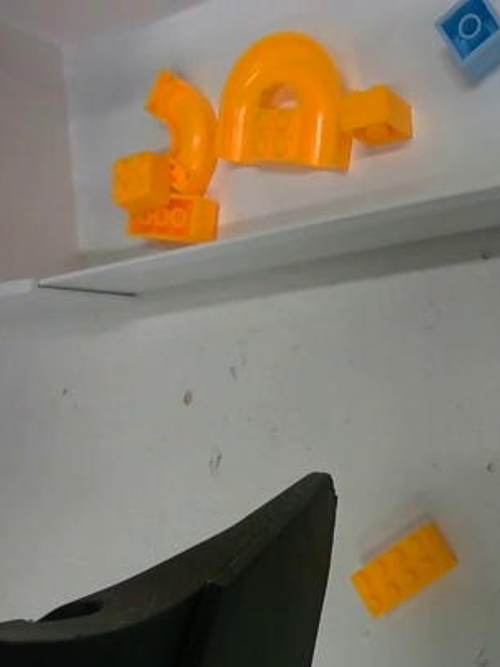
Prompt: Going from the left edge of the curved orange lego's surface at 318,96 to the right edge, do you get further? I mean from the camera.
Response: no

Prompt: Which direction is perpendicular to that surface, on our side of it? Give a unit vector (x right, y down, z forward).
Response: x=-0.65, y=0.00, z=-0.76

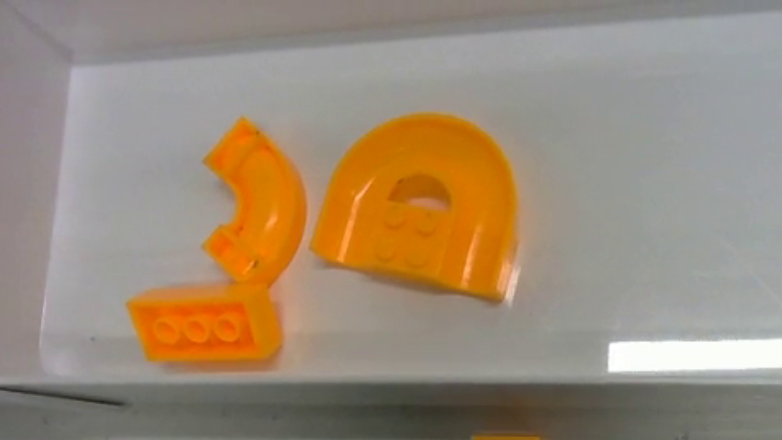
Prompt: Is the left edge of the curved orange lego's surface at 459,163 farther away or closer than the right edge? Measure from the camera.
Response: farther away

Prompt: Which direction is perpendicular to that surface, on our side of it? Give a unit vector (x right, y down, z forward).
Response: x=-0.36, y=-0.30, z=-0.89

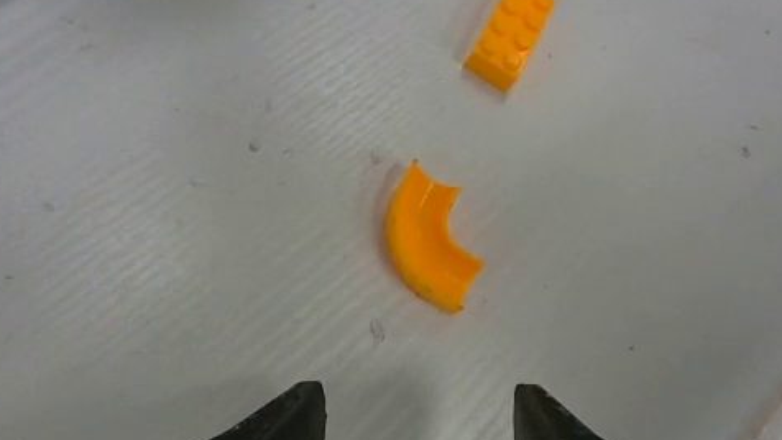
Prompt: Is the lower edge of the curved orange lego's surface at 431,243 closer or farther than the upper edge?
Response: closer

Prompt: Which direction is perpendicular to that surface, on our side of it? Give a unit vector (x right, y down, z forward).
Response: x=0.21, y=-0.27, z=-0.94

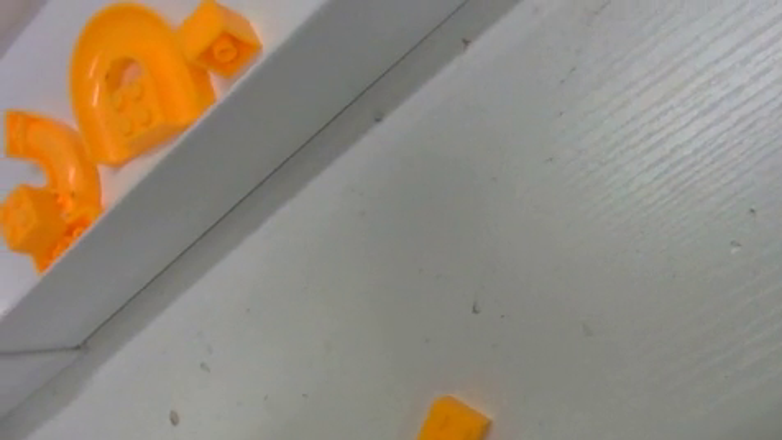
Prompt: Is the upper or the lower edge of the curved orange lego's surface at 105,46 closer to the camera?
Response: the lower edge

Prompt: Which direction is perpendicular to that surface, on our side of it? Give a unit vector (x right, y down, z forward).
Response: x=-0.49, y=-0.07, z=-0.87

